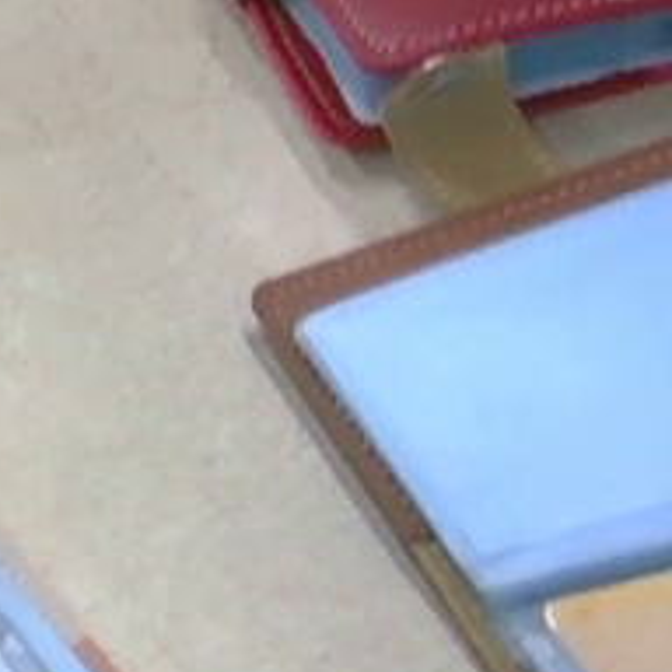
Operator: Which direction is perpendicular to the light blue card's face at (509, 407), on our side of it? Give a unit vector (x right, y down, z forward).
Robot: x=-0.01, y=-0.44, z=-0.90
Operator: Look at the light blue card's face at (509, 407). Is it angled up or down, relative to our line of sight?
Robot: up
